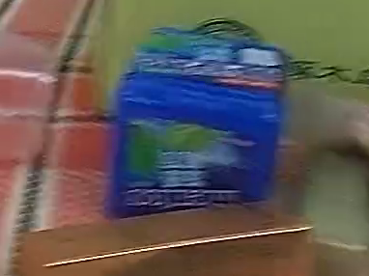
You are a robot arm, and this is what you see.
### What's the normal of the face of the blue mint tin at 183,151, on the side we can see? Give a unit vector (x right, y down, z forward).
x=-0.16, y=0.45, z=-0.88

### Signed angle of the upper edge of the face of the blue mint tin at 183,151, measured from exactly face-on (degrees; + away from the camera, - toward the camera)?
-28

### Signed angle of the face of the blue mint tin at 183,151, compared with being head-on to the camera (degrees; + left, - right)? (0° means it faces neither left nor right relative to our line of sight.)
10

